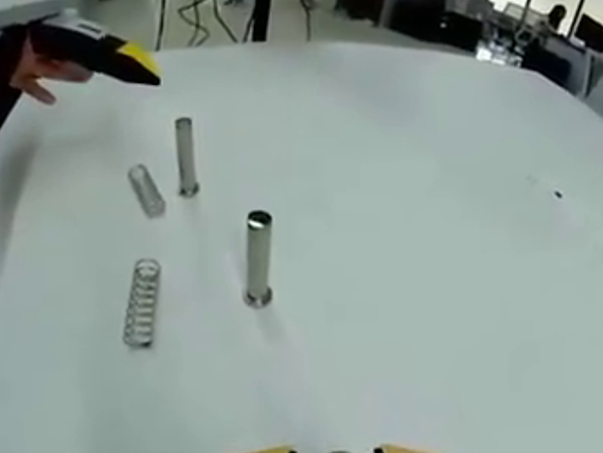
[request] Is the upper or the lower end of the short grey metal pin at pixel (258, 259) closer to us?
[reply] The upper end.
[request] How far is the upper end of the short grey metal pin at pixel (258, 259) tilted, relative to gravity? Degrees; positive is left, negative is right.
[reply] 0
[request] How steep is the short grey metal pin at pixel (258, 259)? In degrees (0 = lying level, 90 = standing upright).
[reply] 89°.
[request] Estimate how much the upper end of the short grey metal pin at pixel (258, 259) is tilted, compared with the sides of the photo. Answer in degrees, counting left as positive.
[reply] -1
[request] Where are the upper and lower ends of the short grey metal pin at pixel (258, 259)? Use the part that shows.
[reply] (259, 211) and (257, 307)
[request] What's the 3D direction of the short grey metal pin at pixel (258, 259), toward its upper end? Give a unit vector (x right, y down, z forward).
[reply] x=0.10, y=-0.74, z=-0.67
